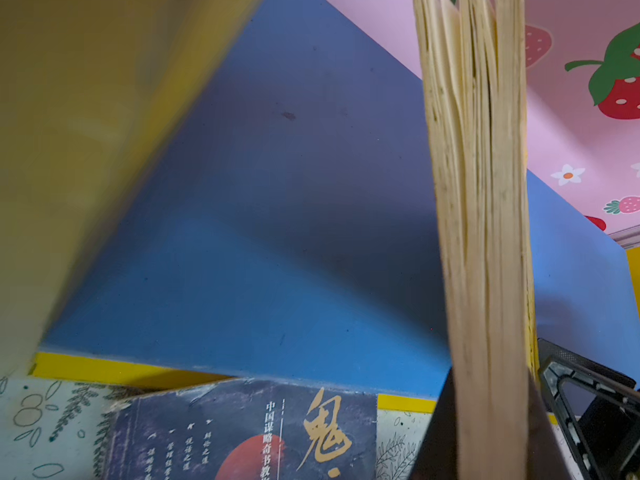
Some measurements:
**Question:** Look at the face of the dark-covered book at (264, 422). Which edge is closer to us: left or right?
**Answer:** The left edge.

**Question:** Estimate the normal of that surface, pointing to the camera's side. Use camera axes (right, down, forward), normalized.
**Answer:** [0.32, -0.10, -0.94]

